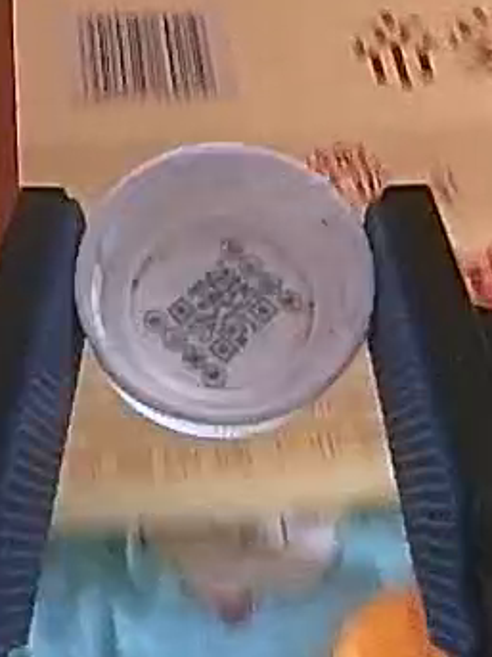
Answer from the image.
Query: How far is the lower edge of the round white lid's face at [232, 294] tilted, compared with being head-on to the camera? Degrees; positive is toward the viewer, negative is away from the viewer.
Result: 4
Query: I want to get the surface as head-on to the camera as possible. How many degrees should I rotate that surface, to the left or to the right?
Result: turn it to the left by 12 deg
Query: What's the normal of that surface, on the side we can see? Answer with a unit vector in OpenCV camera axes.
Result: [0.21, -0.04, -0.98]
